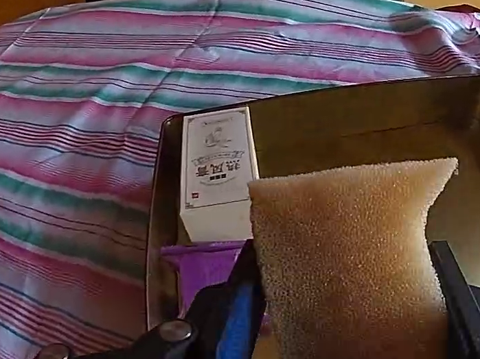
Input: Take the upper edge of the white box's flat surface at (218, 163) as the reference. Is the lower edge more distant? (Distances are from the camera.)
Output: Nope
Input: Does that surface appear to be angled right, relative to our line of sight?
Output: Nope
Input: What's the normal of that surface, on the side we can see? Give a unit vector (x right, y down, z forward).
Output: [-0.17, -0.66, -0.74]
